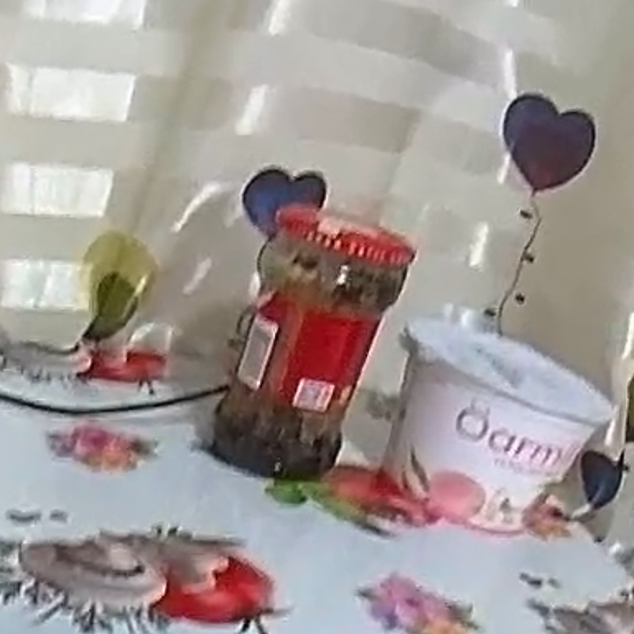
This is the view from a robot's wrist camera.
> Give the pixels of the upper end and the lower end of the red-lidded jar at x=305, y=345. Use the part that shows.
x=350, y=217 and x=262, y=475
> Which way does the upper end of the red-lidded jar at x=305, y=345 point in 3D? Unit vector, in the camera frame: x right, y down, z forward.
[0.29, -0.92, -0.26]
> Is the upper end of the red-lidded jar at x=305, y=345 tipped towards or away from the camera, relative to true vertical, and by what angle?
towards the camera by 2°
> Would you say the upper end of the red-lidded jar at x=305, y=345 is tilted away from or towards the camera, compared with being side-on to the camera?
towards the camera
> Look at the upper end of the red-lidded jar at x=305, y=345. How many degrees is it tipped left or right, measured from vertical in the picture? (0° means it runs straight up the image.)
right by 19°
